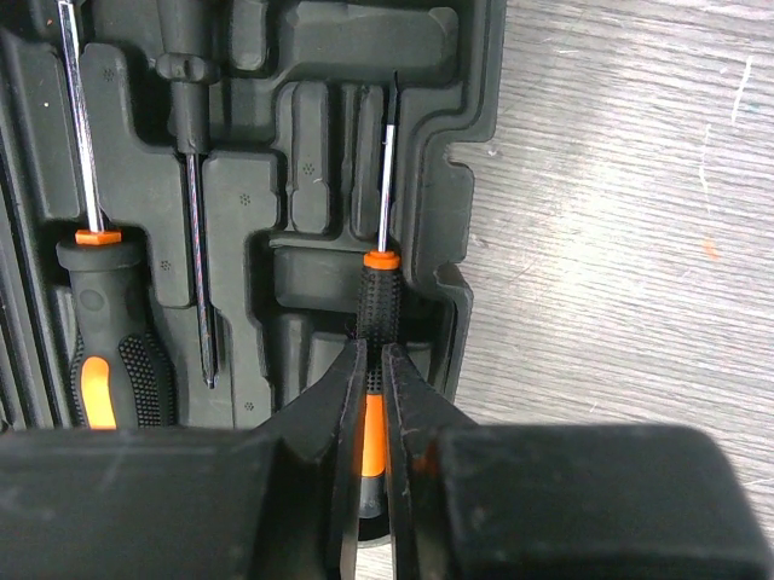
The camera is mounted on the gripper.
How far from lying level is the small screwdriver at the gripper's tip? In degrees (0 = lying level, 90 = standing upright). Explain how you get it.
Ends: lower column 369, row 518; upper column 391, row 76
Axis, upper to lower (right, down, forward): [-0.05, 0.98, 0.18]
Up: [-0.10, 0.32, -0.94]
Result: 9°
